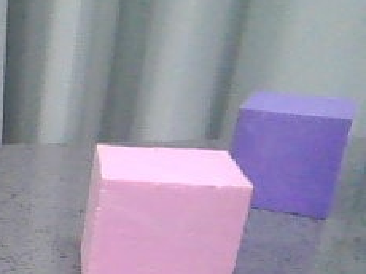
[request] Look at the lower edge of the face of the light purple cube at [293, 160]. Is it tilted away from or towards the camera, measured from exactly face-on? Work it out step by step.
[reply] Normal (right, down, forward): [-0.20, 0.21, -0.96]
Result: Away from the camera.
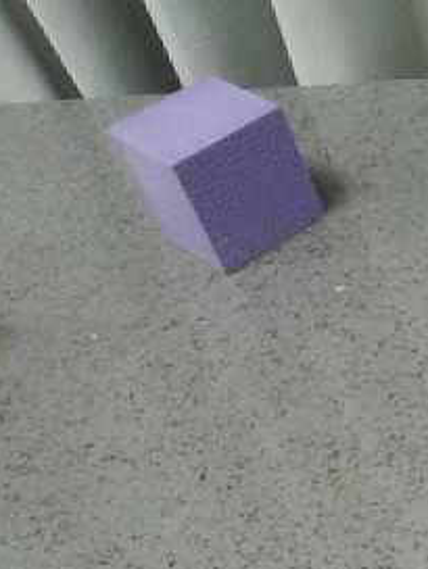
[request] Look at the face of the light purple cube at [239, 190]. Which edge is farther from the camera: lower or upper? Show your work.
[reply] Normal (right, down, forward): [0.49, 0.30, -0.82]
Result: The lower edge.
